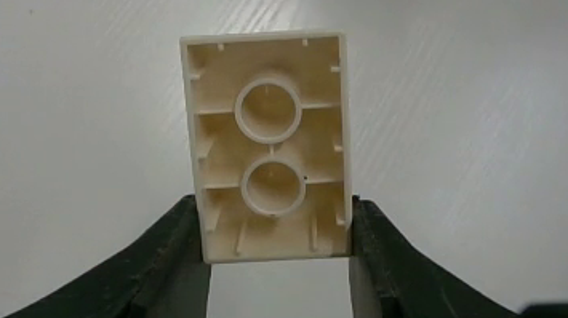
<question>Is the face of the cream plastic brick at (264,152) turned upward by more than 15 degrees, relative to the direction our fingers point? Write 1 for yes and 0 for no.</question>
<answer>1</answer>
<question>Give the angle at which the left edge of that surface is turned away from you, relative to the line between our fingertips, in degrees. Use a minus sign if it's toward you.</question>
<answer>2</answer>
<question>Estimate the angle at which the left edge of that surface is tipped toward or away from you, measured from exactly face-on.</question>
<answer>Away by 6 degrees</answer>
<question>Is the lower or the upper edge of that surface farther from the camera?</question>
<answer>Lower</answer>
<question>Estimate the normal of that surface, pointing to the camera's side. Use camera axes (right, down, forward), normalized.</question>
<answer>x=-0.06, y=0.28, z=-0.96</answer>
